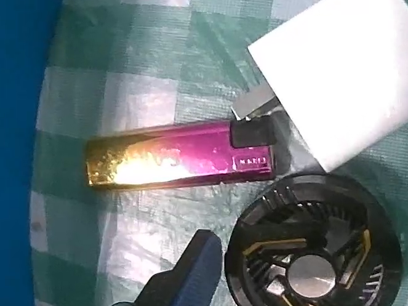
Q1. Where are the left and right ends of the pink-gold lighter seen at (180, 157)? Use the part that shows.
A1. (86, 168) and (275, 147)

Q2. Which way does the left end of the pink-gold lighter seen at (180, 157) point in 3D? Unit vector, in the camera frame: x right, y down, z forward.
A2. x=-0.94, y=0.10, z=0.33

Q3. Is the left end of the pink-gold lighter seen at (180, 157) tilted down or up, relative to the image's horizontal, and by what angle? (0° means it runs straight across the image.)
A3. down by 6 degrees

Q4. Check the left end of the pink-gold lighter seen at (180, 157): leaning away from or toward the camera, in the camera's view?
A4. away

